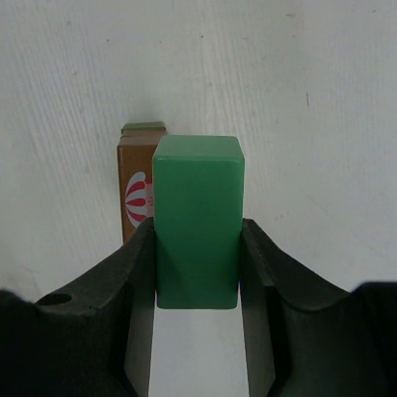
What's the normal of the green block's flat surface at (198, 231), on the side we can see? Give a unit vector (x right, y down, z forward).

(0.02, 0.37, -0.93)

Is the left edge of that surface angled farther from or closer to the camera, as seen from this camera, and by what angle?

1 degree closer to the camera

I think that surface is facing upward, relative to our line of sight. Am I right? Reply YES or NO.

NO

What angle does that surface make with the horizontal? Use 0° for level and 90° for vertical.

7 degrees

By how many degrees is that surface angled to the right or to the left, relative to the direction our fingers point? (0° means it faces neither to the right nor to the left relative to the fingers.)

2 degrees to the right

